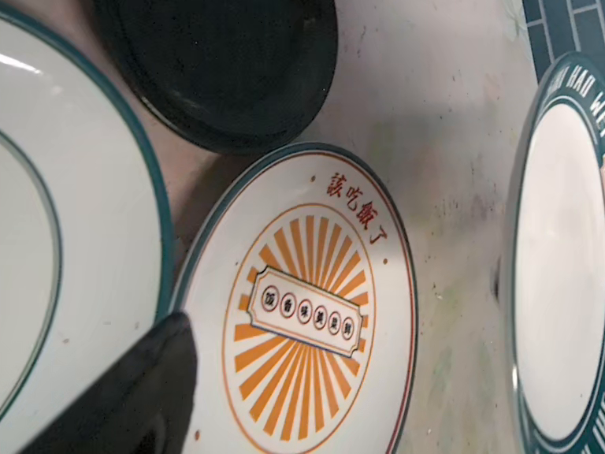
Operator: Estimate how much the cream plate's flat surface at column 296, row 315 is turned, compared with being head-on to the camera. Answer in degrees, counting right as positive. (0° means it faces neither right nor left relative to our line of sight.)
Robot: 45
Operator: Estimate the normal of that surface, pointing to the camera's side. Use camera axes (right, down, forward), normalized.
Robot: (0.71, -0.03, -0.70)
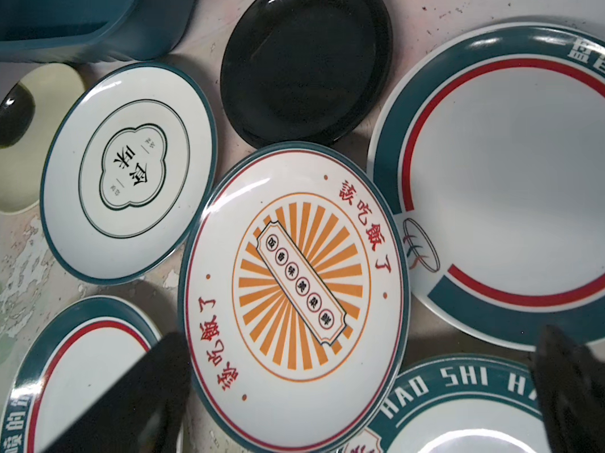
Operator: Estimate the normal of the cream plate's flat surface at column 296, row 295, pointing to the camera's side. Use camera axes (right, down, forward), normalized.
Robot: (-0.53, -0.04, -0.85)
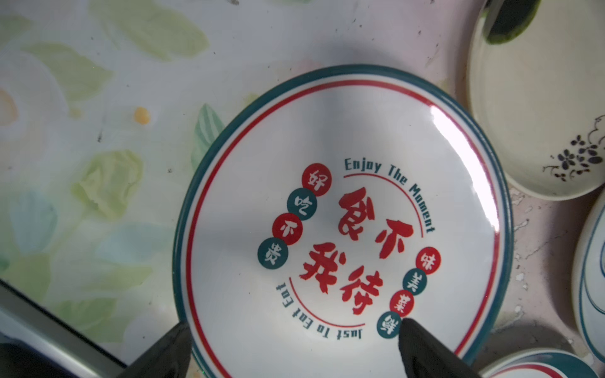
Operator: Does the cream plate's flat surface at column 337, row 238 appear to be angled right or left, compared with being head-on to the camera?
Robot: right
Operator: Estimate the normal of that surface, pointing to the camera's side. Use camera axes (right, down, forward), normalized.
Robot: (0.18, 0.05, -0.98)
